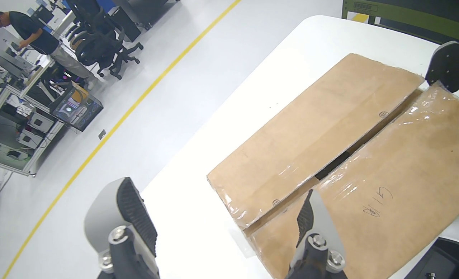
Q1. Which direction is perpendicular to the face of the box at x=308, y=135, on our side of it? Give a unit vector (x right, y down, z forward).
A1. (-0.43, -0.58, -0.69)

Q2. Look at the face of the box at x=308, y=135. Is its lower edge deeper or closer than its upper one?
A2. closer

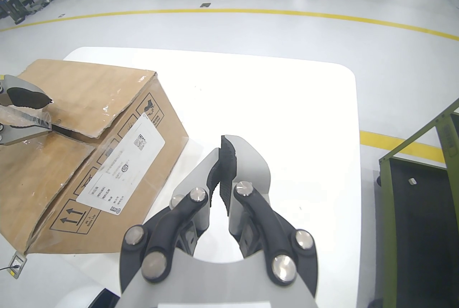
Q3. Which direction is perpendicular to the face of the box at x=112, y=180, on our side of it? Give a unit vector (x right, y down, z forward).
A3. (0.91, 0.27, -0.31)

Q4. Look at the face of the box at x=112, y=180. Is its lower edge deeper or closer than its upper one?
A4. deeper

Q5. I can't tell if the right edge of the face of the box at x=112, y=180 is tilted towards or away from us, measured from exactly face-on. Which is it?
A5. away

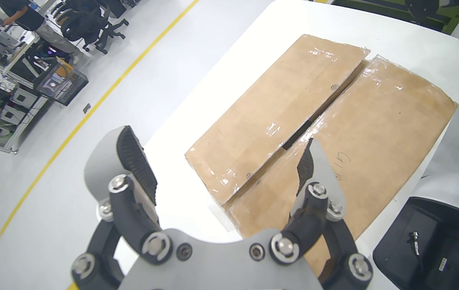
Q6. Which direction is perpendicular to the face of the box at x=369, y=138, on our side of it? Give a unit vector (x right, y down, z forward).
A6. (-0.29, -0.29, -0.91)

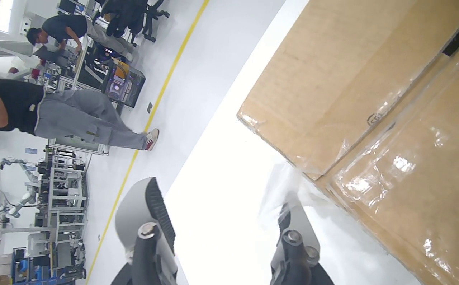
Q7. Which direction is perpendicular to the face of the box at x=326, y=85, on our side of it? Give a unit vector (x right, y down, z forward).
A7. (-0.63, -0.25, -0.74)

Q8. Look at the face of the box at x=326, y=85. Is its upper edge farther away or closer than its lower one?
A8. farther away

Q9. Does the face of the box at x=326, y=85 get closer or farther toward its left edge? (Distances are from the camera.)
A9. farther

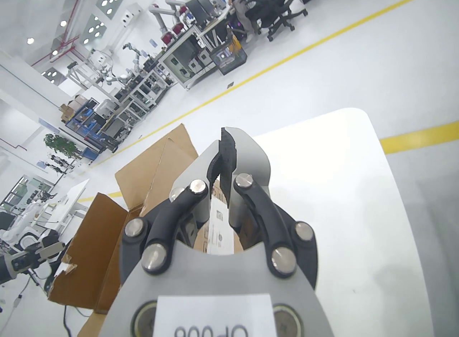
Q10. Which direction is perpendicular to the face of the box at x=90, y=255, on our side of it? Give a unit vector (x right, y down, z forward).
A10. (0.97, -0.18, -0.17)

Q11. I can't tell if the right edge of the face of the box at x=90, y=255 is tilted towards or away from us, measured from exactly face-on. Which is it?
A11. away

